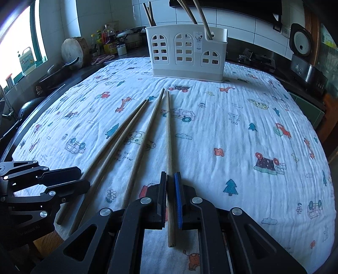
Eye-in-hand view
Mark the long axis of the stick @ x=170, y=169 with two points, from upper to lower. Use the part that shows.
x=167, y=91 and x=172, y=247
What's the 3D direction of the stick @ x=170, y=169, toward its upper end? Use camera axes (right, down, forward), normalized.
[-0.02, -0.74, 0.67]
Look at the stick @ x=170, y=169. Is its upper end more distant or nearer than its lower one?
More distant
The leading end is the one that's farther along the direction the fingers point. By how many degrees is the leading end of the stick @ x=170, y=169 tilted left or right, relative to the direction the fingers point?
1° left
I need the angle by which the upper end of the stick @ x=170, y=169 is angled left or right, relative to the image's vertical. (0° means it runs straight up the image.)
2° left
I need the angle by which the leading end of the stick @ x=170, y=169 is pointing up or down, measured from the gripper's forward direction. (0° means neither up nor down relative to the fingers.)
36° up
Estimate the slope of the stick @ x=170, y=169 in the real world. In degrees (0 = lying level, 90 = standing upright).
1°
